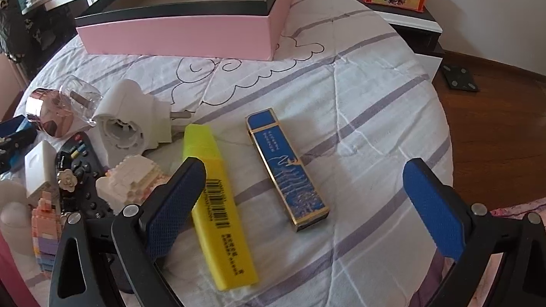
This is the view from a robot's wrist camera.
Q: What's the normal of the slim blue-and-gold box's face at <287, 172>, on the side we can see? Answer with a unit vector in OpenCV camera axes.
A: [-0.06, -0.51, -0.86]
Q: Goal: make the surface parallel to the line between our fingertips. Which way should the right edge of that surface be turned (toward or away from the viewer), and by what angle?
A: turn it 2 degrees toward the viewer
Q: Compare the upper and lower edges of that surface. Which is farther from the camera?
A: upper
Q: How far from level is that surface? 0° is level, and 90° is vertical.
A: 0 degrees
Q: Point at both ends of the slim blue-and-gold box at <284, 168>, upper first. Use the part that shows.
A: <256, 112> and <315, 223>
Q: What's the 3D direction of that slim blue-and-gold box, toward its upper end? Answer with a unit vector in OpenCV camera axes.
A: [-0.38, -0.78, 0.49]
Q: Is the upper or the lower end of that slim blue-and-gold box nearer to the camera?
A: lower
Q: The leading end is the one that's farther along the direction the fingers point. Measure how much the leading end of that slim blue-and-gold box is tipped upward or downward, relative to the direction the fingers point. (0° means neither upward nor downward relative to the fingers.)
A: 31 degrees up
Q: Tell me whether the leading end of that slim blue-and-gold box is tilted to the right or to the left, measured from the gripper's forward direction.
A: left
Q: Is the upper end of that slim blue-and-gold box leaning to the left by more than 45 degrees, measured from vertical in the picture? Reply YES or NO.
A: NO
